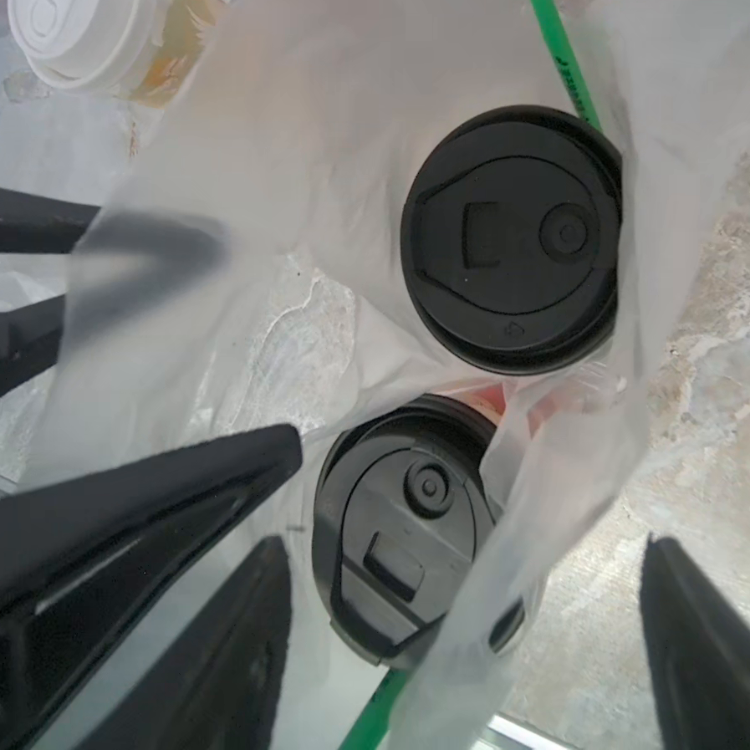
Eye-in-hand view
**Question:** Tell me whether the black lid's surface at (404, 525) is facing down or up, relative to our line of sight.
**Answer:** Down.

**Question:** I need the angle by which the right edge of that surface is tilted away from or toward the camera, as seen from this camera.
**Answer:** 26° toward.

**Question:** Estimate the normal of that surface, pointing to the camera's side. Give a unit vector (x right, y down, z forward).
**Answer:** (-0.47, 0.10, -0.87)

